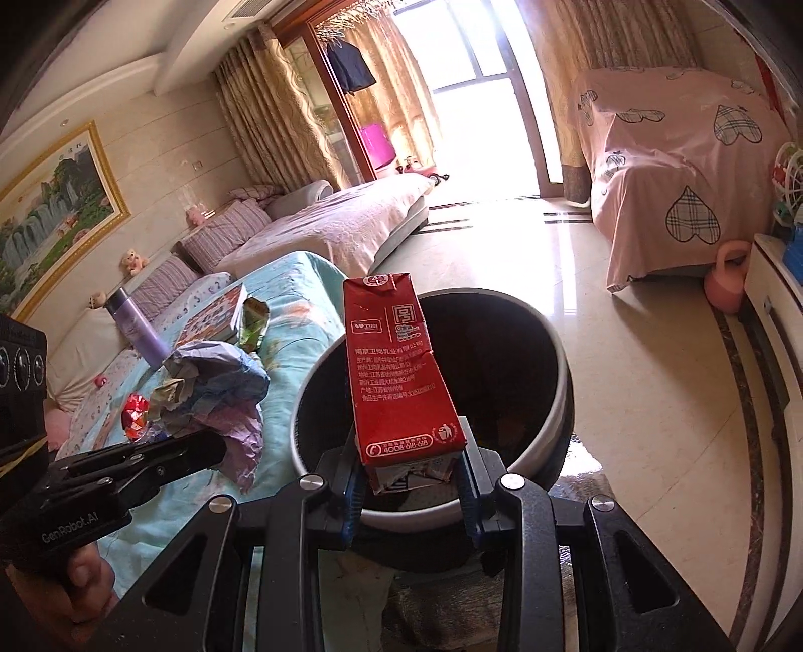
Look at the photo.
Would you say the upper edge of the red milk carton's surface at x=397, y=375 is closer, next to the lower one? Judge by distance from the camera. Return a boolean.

False

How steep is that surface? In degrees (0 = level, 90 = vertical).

26 deg.

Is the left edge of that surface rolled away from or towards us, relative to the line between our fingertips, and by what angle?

4 deg towards.

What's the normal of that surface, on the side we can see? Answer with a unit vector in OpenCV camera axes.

(0.06, -0.68, -0.73)

